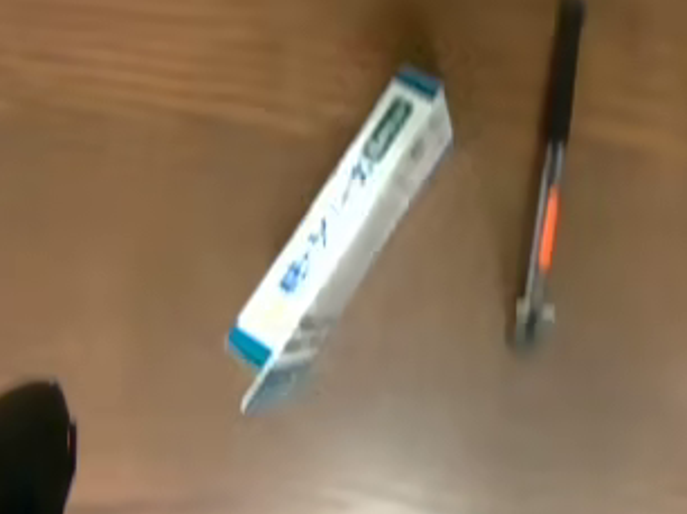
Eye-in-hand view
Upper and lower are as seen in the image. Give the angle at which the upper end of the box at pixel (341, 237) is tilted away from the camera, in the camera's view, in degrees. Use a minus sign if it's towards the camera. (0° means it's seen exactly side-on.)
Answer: -3
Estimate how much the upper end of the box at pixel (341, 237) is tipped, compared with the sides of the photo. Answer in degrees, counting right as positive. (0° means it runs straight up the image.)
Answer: 31
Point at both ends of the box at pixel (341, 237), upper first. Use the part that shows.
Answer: (437, 80) and (236, 408)
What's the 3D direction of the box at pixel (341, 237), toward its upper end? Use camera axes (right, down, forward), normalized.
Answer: [0.51, -0.86, -0.07]
